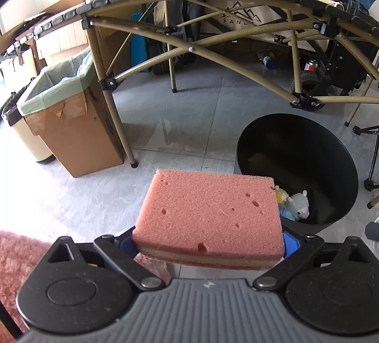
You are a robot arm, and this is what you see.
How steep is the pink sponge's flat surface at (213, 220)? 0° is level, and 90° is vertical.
14 degrees.
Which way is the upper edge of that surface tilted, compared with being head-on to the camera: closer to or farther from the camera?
Farther.
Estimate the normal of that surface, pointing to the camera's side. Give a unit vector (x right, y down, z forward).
x=-0.04, y=-0.73, z=-0.68
